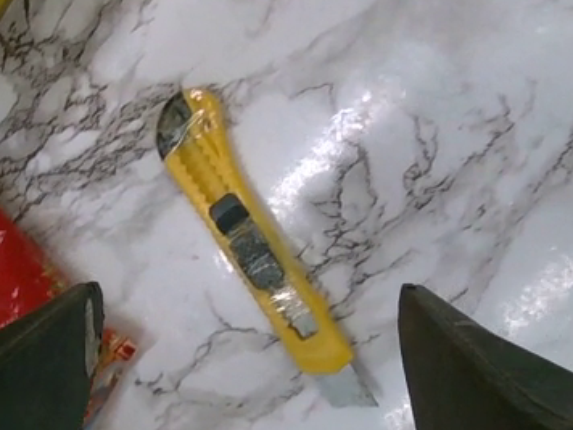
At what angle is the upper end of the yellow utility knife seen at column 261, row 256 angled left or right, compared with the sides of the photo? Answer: Left by 33°.
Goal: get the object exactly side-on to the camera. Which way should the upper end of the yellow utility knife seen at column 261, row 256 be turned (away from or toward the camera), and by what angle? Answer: Turn it away from the camera by 2°.
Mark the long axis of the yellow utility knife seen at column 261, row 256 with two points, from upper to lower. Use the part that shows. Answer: column 163, row 102 and column 361, row 413
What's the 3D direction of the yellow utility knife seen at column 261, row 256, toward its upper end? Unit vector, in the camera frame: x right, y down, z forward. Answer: [-0.54, -0.84, 0.00]
